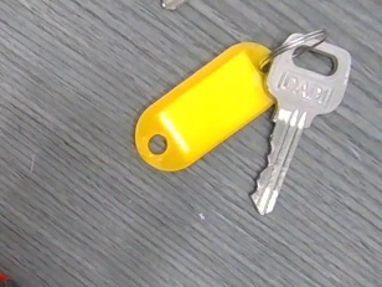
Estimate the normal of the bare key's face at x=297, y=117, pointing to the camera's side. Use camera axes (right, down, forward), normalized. [0.42, 0.01, -0.91]
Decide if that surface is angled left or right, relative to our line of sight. right
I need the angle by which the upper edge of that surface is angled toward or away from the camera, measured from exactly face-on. 1° away
